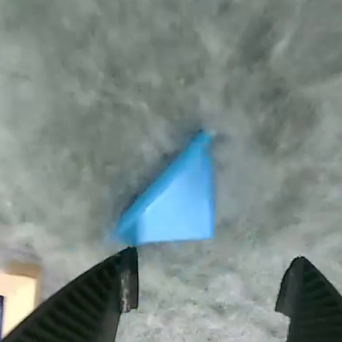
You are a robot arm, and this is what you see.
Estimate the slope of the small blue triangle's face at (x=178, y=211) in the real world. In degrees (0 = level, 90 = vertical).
3 degrees.
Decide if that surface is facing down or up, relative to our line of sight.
Down.
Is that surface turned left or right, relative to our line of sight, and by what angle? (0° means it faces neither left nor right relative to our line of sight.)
2 degrees left.
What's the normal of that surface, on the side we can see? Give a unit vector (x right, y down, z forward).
x=-0.05, y=0.34, z=-0.94
